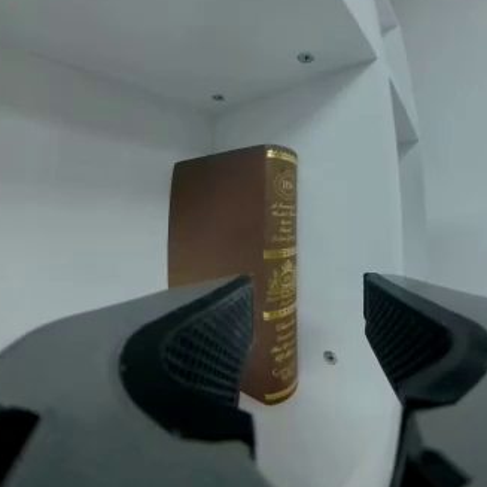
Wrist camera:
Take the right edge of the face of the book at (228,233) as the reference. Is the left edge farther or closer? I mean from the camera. farther
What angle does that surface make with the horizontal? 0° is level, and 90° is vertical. 89 degrees
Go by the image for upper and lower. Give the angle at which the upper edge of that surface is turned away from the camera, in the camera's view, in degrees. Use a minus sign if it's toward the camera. -6
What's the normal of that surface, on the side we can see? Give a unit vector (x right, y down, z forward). [-0.72, 0.11, -0.69]
